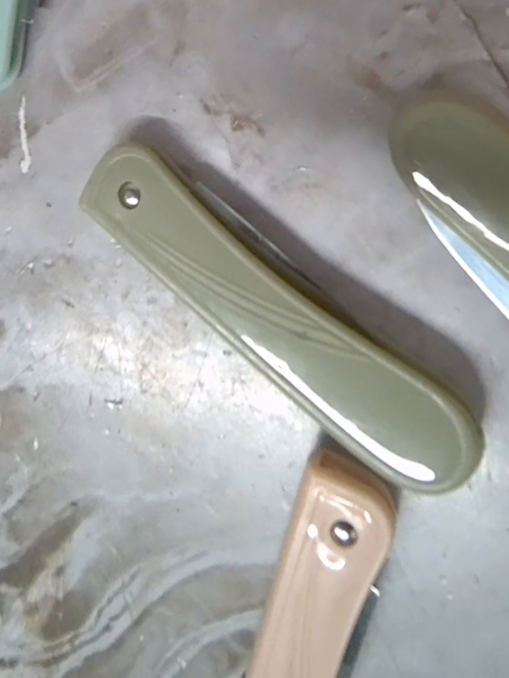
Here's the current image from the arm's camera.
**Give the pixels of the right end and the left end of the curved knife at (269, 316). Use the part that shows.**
(465, 485) and (96, 167)

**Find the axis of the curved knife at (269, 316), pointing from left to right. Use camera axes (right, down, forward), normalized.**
[0.79, 0.61, -0.04]

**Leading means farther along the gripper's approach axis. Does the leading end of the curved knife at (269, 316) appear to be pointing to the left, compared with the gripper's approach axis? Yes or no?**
Yes.

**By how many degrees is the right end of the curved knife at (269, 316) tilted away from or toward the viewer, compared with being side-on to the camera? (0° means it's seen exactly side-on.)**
Toward by 3°.

